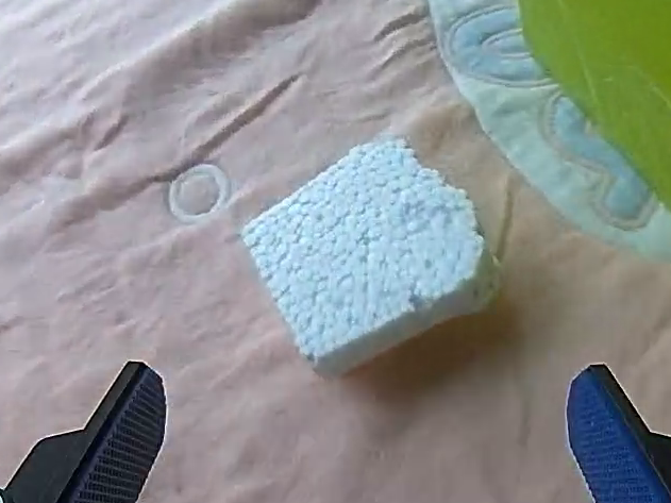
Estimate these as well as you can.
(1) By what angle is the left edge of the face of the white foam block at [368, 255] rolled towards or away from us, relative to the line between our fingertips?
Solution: 16° away from us
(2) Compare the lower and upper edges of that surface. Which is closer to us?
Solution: the lower edge
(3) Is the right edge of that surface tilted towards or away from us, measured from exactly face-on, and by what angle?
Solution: 18° towards us
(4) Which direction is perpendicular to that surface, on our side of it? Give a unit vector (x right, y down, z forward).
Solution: [-0.31, -0.52, -0.80]
